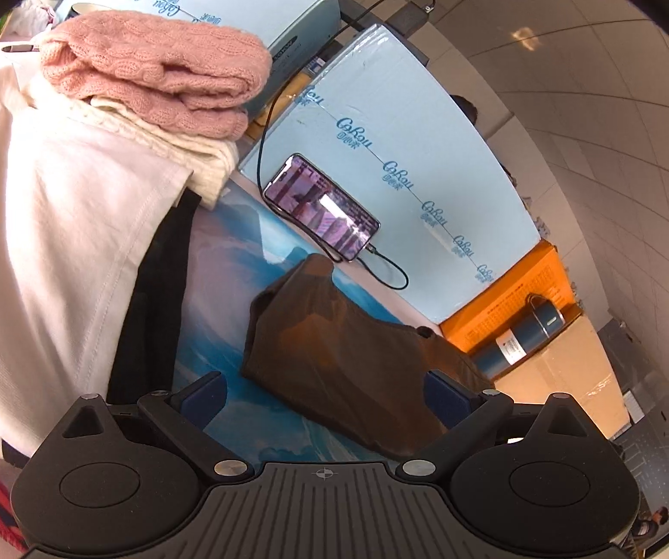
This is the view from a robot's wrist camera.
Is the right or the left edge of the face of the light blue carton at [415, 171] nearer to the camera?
the left edge
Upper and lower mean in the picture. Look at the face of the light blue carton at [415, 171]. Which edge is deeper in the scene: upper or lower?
the lower edge
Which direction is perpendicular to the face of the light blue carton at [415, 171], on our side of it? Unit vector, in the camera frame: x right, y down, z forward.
[0.12, 0.57, -0.81]
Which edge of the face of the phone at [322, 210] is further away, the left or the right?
the right edge
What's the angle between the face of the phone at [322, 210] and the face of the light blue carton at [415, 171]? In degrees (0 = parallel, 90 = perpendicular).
18°
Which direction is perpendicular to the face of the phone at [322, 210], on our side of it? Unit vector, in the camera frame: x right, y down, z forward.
[0.29, 0.33, -0.90]
